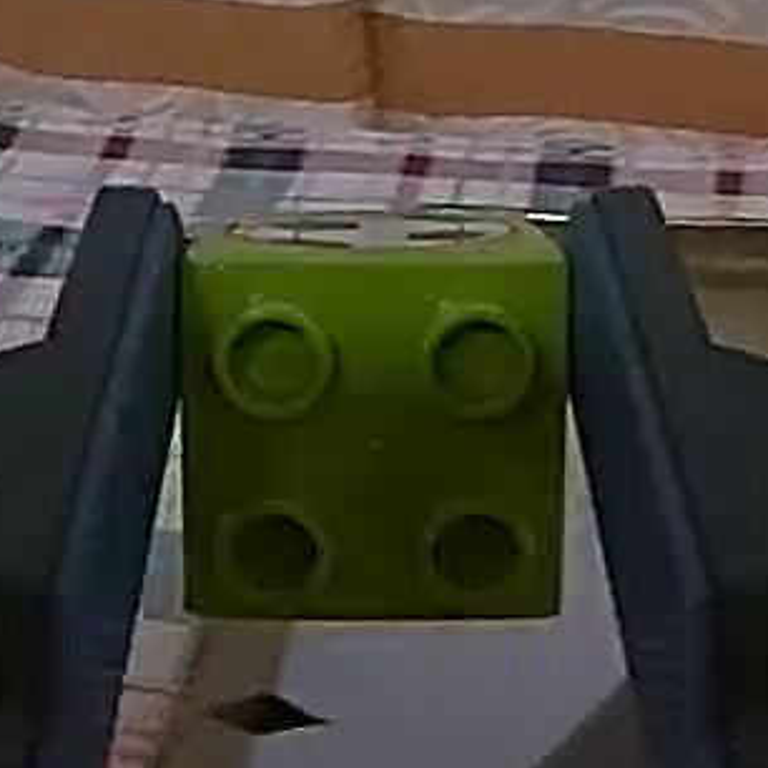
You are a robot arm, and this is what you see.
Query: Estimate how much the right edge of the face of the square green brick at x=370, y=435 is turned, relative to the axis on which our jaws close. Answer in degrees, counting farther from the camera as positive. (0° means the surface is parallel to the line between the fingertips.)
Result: -1
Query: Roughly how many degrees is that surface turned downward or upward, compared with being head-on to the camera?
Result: 22 degrees down.
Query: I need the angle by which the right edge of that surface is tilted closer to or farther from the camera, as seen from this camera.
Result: 1 degree closer.
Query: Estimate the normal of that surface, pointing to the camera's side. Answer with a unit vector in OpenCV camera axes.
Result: (-0.01, 0.34, -0.94)
